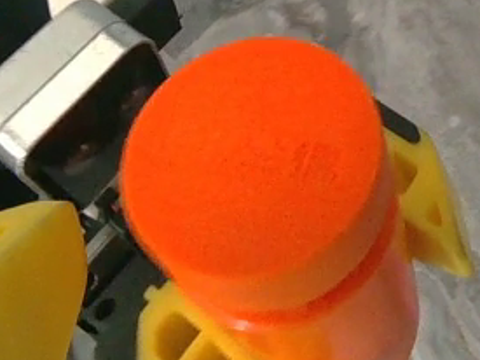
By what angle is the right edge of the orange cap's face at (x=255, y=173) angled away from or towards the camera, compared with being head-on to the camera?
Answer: Towards by 12°
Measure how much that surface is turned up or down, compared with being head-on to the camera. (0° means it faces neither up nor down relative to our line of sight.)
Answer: Up by 25°
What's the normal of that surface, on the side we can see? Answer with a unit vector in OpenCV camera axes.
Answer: (-0.21, -0.41, -0.89)
